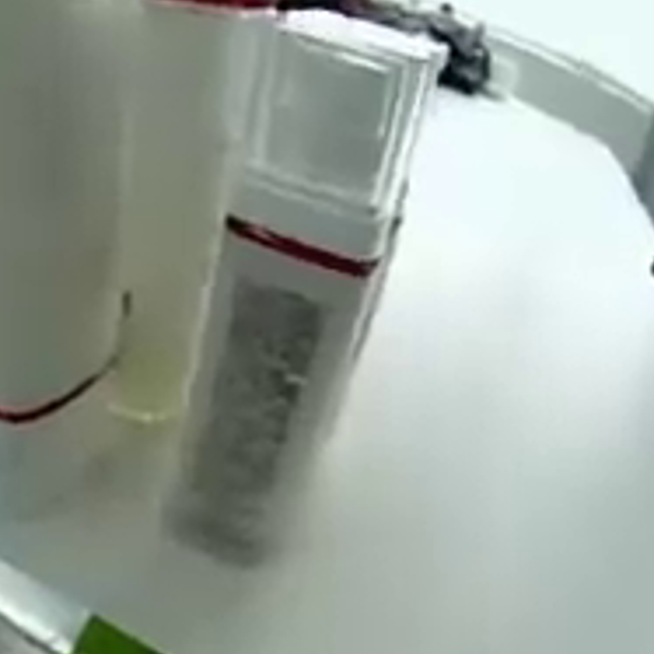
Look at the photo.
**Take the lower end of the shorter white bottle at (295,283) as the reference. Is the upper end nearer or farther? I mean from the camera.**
nearer

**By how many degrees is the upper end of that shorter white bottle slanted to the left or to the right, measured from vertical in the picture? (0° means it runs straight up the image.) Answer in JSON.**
{"direction": "right", "degrees": 15}

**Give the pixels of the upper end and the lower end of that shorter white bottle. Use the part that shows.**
(355,17) and (210,551)

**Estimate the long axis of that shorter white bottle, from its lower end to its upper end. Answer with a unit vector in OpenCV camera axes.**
(0.31, -0.86, -0.40)

